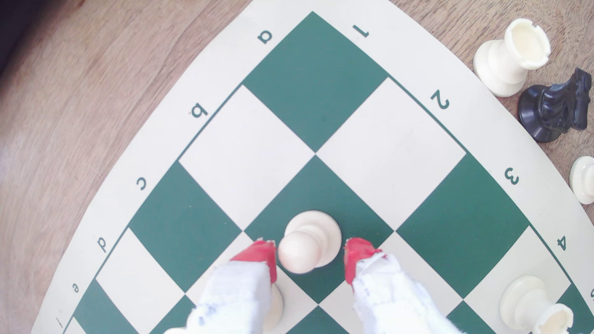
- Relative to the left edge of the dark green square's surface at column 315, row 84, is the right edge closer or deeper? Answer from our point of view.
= closer
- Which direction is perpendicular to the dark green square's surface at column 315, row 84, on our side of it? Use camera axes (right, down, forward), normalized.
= (-0.19, -0.03, -0.98)
